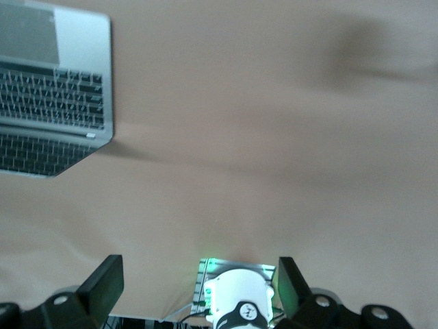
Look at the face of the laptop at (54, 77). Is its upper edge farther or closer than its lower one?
closer
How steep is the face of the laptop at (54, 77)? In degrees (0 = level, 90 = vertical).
1°
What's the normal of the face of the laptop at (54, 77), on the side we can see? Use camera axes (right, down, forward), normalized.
x=0.01, y=0.46, z=-0.89
